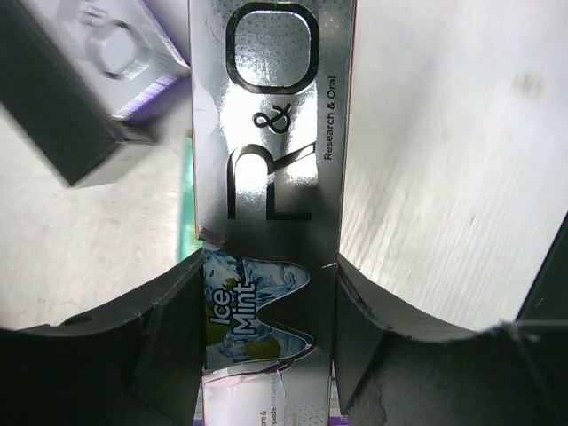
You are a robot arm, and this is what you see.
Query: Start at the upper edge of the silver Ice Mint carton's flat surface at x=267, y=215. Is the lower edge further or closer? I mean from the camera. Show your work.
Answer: Normal (right, down, forward): [-0.03, 0.26, -0.97]
Result: Further.
